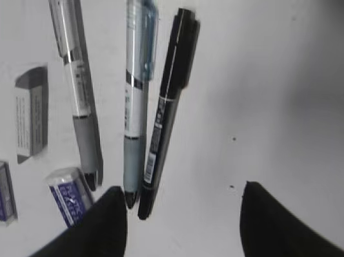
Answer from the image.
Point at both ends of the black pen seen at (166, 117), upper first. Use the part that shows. (190, 10) and (142, 220)
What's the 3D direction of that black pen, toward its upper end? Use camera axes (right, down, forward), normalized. (0.22, -0.90, -0.38)
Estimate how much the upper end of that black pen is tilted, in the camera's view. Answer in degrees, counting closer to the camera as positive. 23
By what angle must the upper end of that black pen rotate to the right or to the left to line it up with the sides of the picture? turn it left by 13°
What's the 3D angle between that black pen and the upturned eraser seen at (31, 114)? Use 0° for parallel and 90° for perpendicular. 4°
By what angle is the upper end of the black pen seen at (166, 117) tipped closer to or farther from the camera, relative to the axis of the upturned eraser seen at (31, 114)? closer by 4°
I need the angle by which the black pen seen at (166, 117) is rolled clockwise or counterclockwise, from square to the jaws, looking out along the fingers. CW by 13°
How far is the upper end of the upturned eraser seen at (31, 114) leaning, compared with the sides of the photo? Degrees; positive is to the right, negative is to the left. 1
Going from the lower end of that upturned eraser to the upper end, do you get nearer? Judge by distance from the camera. yes
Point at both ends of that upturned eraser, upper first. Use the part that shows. (33, 63) and (30, 163)
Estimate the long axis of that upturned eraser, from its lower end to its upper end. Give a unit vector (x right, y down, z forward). (0.18, -0.93, -0.32)
